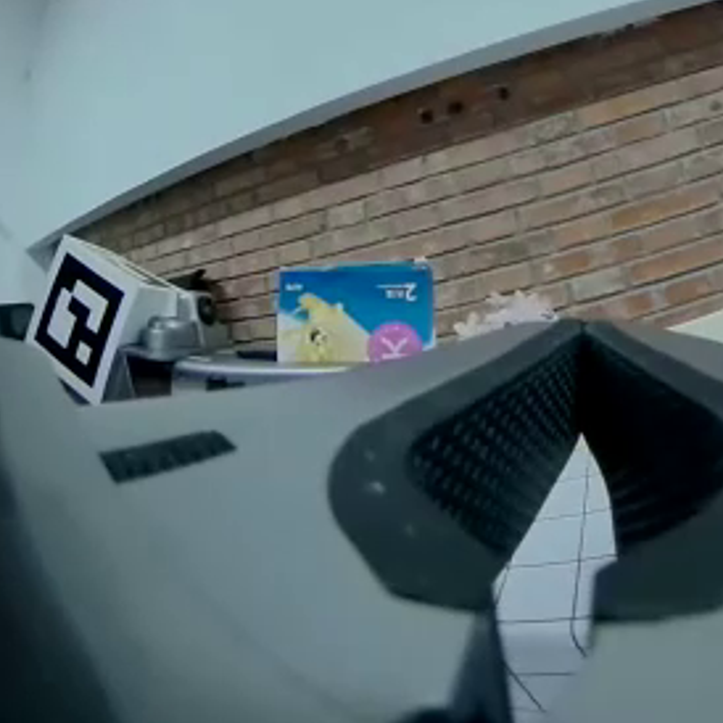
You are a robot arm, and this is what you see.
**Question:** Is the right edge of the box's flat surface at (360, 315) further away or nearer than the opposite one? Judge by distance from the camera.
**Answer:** Nearer

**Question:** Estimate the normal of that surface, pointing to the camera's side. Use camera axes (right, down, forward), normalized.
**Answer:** [-0.37, 0.15, -0.92]

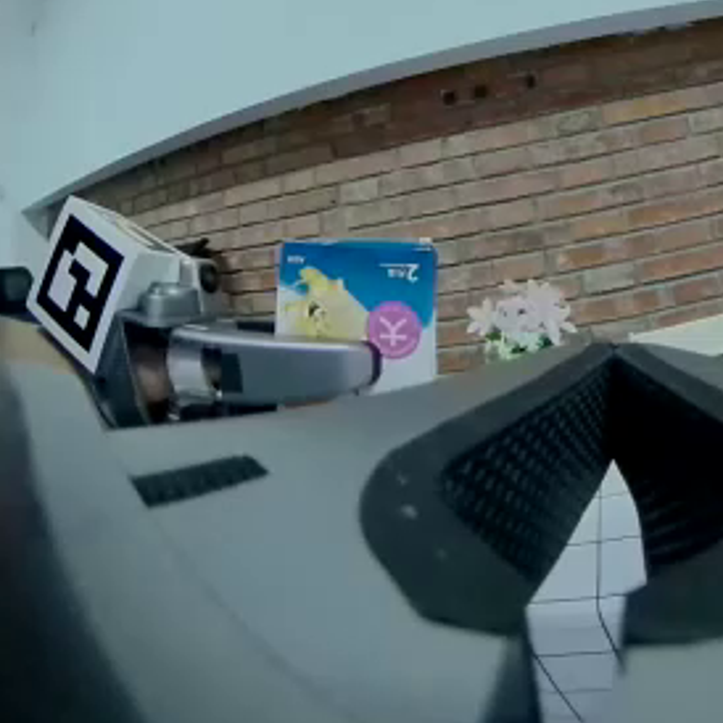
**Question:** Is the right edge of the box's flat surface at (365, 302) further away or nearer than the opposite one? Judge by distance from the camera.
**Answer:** Nearer

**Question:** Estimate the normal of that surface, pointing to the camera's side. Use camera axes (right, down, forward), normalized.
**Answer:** [-0.38, 0.19, -0.91]

